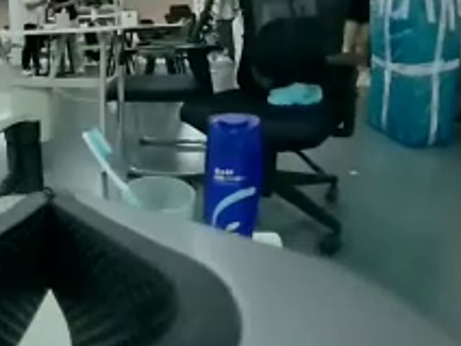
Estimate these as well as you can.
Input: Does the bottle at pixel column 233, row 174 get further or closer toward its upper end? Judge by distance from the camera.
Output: Closer.
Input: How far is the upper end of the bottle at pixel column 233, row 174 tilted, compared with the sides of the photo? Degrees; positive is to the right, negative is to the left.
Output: 2
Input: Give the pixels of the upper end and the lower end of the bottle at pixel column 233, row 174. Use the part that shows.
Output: column 233, row 114 and column 230, row 235
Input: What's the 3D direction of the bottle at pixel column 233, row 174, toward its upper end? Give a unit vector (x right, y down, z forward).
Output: x=0.03, y=-0.93, z=-0.37
